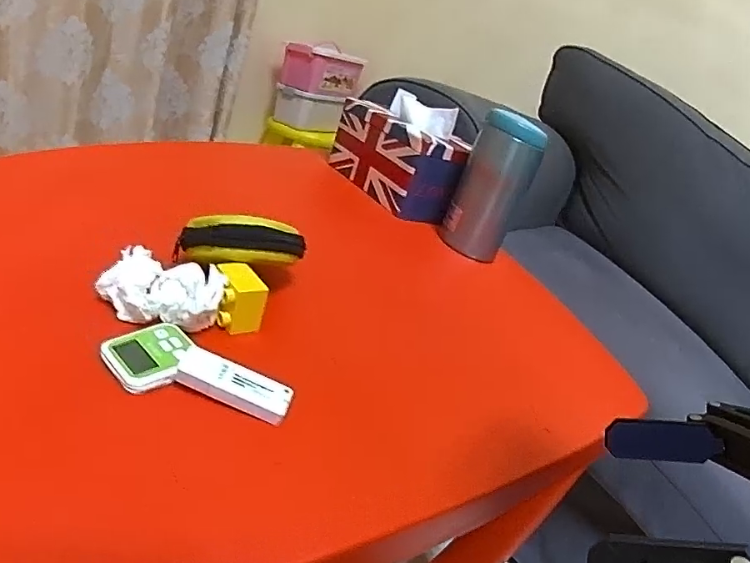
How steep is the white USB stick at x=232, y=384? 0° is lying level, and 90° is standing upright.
6 degrees.
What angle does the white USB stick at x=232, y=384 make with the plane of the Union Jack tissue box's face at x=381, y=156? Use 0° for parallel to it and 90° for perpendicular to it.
50 degrees.
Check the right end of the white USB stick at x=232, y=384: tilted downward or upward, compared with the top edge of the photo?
Down.
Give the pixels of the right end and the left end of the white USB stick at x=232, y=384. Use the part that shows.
x=287, y=409 and x=177, y=359
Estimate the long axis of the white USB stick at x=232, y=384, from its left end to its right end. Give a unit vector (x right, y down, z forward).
[0.89, 0.44, 0.09]
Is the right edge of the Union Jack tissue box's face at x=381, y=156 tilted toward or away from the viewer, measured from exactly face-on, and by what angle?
Toward by 53 degrees.
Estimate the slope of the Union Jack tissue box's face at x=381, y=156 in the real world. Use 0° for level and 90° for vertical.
89 degrees.
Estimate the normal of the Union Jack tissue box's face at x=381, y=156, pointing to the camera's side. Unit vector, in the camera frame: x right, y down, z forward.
[-0.80, 0.01, -0.60]
